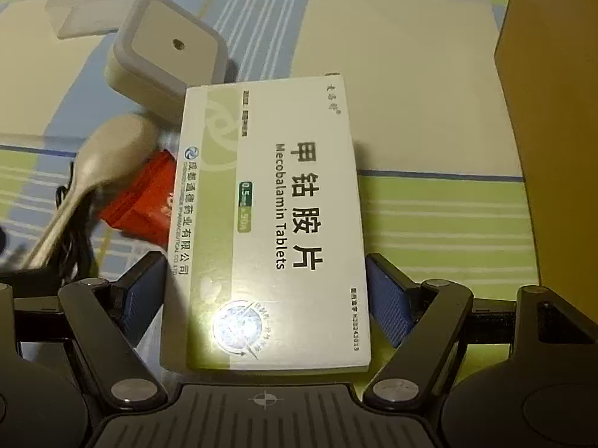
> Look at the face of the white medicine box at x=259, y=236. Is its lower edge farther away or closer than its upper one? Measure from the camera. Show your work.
Normal (right, down, forward): [-0.06, -0.38, -0.92]
Result: Closer.
